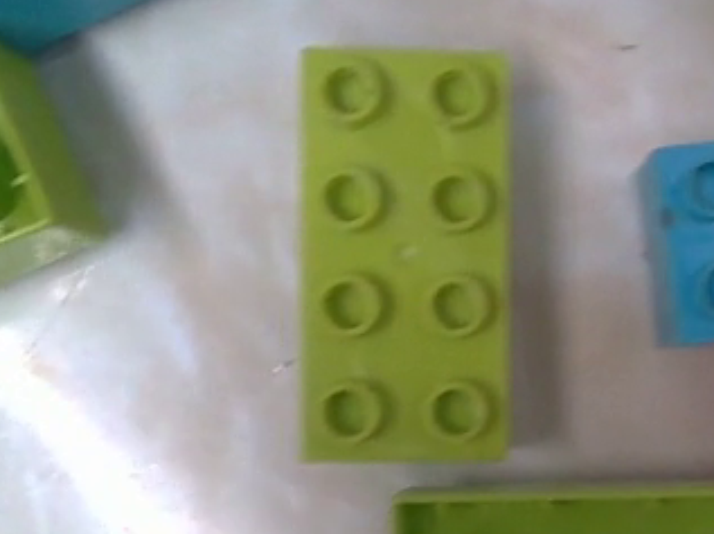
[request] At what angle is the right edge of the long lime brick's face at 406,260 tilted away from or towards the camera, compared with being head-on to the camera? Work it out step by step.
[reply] Normal (right, down, forward): [-0.12, -0.11, -0.99]
Result: towards the camera by 4 deg
